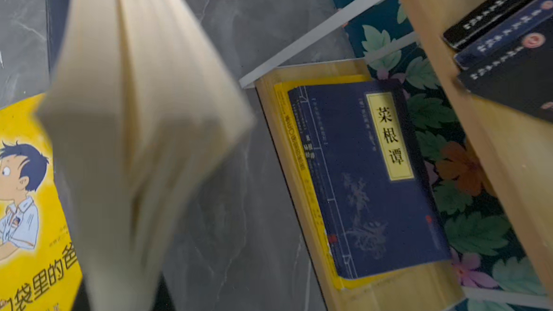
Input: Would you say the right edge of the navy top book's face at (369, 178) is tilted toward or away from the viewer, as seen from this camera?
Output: away from the viewer
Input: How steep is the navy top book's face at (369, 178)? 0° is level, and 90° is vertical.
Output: 9 deg
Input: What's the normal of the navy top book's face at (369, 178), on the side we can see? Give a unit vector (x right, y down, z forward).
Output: x=0.57, y=-0.13, z=-0.81
